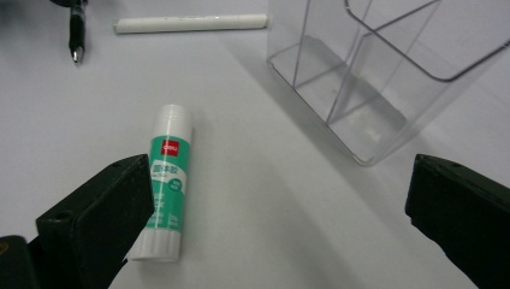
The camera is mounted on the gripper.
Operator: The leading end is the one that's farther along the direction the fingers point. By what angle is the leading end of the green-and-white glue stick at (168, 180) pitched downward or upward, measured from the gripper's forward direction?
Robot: 45° upward
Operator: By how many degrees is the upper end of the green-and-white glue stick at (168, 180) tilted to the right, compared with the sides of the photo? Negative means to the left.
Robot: 3
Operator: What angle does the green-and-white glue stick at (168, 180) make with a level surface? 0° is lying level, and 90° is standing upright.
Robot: 2°
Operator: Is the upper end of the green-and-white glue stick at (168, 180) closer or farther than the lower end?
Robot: Farther
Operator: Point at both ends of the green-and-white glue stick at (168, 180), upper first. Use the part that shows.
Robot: (172, 104) and (164, 261)
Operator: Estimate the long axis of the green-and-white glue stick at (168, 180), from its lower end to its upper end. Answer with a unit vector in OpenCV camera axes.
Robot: [-0.10, -0.88, 0.46]
